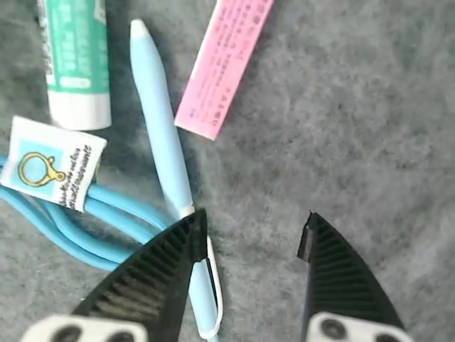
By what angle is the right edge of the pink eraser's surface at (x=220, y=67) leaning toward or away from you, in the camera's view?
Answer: 2° toward me
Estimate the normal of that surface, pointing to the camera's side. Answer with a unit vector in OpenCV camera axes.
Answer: x=-0.01, y=0.32, z=-0.95
